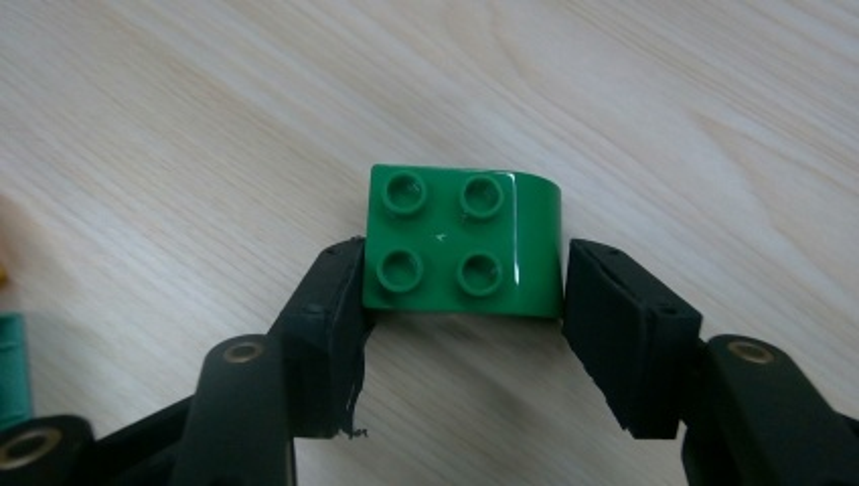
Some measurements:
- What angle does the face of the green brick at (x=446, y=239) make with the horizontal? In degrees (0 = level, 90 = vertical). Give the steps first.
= Normal (right, down, forward): (-0.03, -0.11, -0.99)
Up: (0.03, -0.19, -0.98)
Result: 6 degrees
